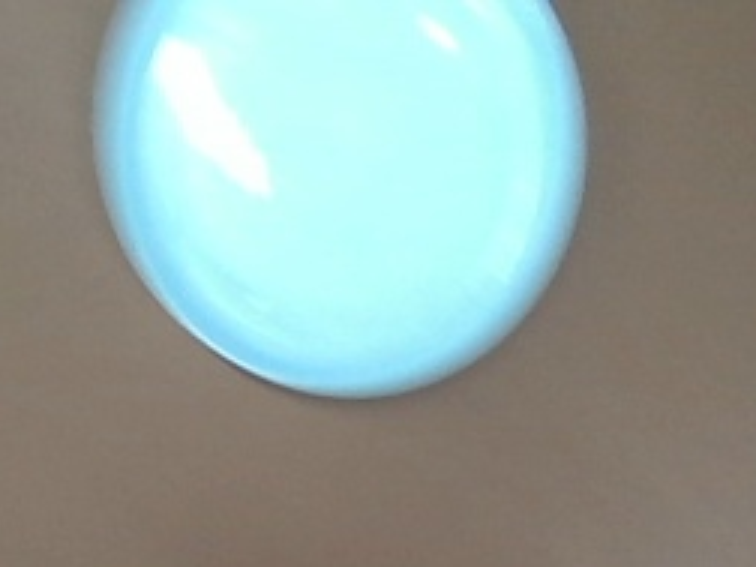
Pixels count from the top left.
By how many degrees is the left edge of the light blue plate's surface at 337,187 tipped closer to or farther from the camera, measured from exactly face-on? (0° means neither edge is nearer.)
2° closer to the camera
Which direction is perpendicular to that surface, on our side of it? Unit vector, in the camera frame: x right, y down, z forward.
x=0.07, y=-0.04, z=-1.00
